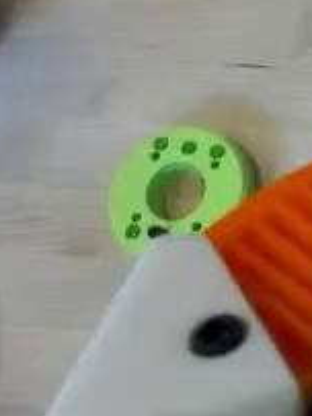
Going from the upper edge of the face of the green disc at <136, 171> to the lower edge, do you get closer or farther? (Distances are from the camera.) Closer
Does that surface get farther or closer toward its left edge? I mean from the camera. Farther
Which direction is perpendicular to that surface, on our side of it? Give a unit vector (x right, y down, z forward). (-0.48, -0.23, -0.85)
